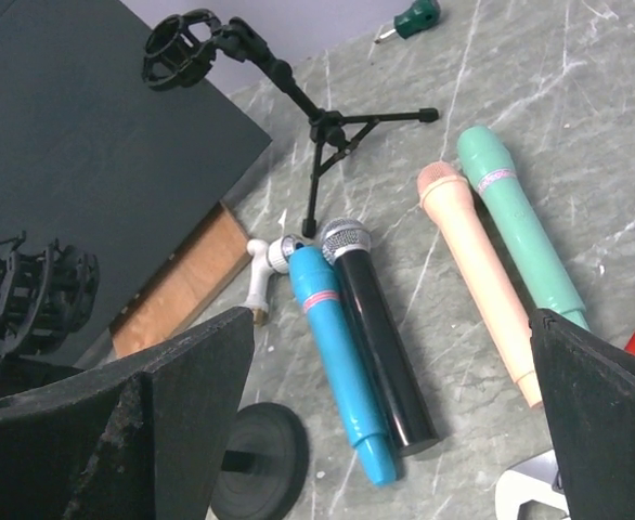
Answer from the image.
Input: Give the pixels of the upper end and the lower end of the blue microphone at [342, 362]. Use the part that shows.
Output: [300, 247] and [387, 484]
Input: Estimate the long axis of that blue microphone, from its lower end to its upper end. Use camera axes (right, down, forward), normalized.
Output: x=-0.29, y=-0.76, z=0.58
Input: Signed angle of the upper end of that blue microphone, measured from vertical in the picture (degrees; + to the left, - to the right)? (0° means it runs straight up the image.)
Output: 20
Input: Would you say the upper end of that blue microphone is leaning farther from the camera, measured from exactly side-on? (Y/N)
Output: Y
